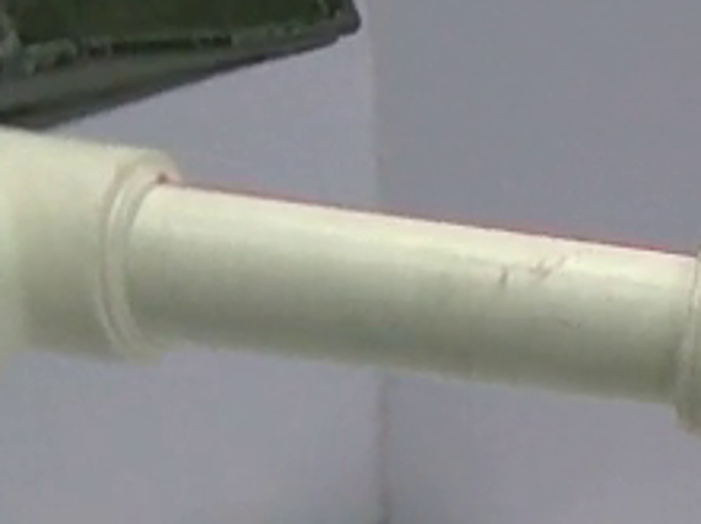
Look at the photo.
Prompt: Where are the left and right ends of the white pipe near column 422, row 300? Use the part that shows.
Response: column 122, row 257 and column 688, row 339

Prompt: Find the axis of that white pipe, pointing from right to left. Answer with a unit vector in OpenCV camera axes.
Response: [-0.93, -0.11, 0.34]

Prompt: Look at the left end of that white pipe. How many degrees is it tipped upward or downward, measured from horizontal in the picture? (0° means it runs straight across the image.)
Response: up by 8°

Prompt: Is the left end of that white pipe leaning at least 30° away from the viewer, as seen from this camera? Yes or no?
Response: no

